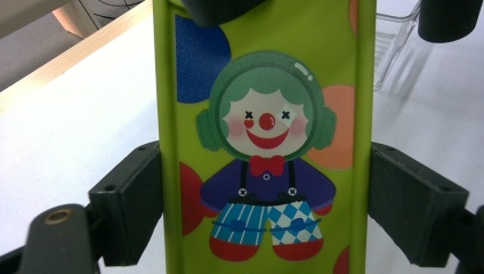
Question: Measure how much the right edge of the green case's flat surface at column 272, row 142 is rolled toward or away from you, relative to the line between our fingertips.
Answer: 1° away.

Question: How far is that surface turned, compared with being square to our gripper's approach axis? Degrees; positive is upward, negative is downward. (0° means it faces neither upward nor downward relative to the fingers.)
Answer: 11

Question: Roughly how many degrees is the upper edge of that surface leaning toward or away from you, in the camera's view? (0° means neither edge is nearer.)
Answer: 8° toward.

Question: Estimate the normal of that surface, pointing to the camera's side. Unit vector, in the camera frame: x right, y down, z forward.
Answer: [0.01, 0.11, -0.99]

